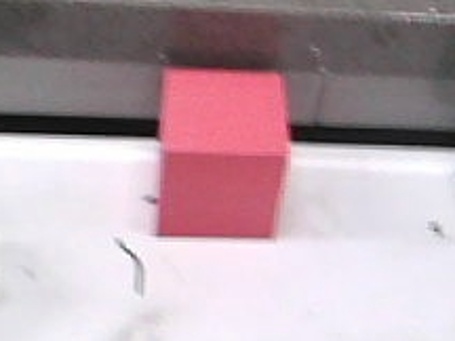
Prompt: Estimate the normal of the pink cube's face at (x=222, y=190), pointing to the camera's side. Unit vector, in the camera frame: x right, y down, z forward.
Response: [0.03, 0.72, -0.70]

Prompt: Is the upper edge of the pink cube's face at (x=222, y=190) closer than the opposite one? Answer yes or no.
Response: Yes

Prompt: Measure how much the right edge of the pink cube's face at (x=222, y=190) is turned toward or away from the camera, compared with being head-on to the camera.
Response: 2° away from the camera

